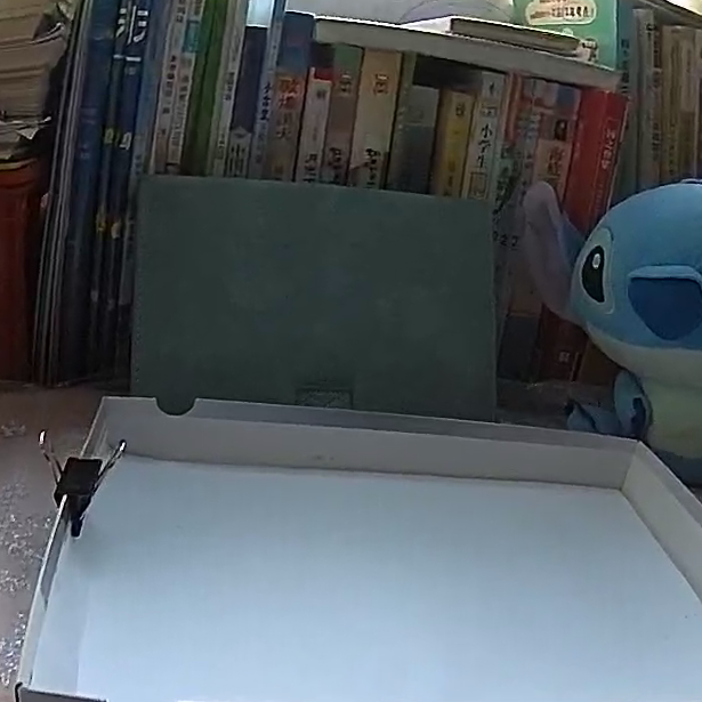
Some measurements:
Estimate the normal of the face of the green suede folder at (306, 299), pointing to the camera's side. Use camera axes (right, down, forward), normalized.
x=0.27, y=-0.16, z=-0.95
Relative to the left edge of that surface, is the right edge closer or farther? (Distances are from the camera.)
Farther.
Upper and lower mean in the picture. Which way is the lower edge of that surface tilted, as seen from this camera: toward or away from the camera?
Toward the camera.
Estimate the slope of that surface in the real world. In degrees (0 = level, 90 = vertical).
59 degrees.
